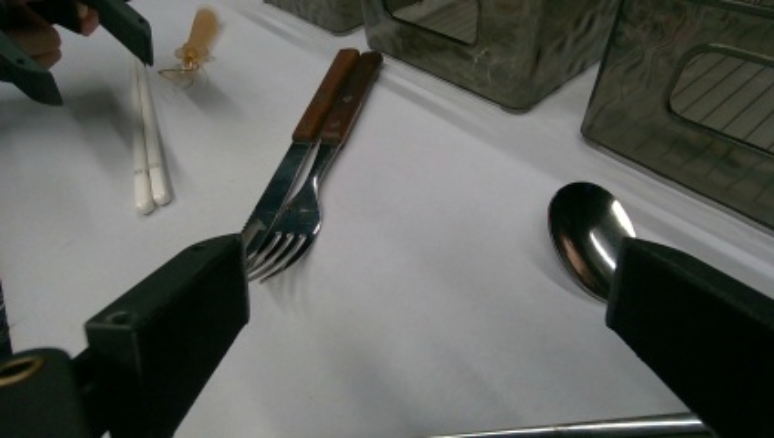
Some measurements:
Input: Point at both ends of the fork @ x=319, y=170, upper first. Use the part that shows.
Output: x=373, y=50 and x=268, y=287
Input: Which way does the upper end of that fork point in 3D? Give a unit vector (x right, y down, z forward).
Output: x=0.22, y=-0.79, z=0.57
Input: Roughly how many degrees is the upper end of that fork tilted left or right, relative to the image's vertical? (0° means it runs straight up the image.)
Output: right by 24°
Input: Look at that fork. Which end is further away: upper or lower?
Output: upper
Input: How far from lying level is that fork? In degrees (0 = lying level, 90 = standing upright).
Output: 4°
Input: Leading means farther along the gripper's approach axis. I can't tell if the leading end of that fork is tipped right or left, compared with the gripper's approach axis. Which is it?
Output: right
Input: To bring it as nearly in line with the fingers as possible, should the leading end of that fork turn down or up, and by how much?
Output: turn it down by 37°
